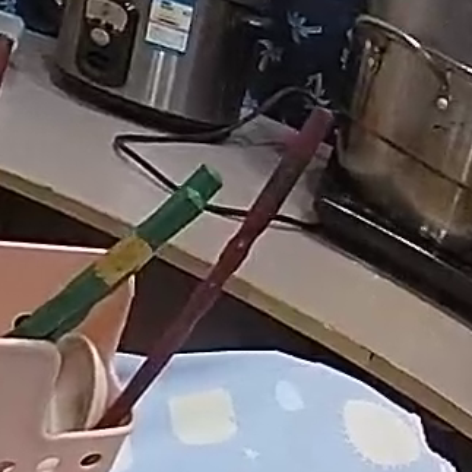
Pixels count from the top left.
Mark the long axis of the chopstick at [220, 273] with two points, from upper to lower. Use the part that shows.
[326, 109] and [102, 430]
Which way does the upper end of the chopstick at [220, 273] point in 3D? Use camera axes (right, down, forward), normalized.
x=0.60, y=-0.80, z=0.02
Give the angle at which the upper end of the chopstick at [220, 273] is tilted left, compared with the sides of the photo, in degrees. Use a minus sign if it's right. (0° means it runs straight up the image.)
-35
